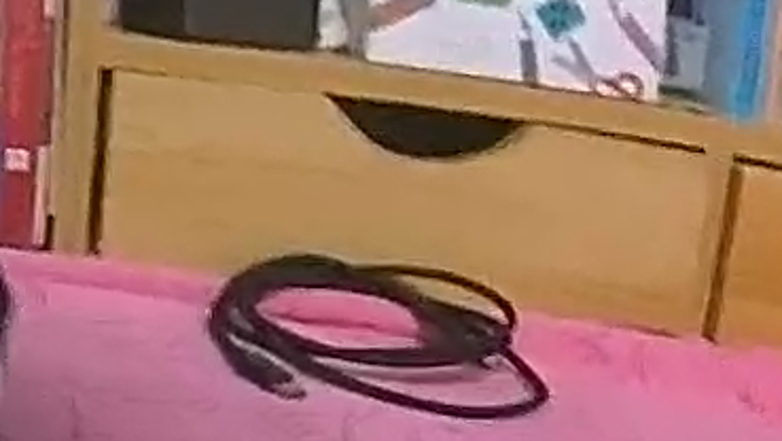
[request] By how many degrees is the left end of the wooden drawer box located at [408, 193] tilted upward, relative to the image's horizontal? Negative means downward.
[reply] 7
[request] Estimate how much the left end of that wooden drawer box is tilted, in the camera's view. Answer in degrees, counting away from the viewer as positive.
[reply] -17
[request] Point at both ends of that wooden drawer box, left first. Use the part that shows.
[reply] [96, 159] and [715, 239]
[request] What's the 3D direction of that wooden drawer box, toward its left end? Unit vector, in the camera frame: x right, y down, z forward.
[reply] (-0.96, -0.10, -0.27)
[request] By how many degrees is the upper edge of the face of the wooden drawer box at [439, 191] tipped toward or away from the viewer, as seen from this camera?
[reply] Toward by 5 degrees
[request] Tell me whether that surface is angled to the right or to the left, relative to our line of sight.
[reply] Right
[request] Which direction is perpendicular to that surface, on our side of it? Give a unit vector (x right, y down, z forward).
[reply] (0.26, 0.11, -0.96)
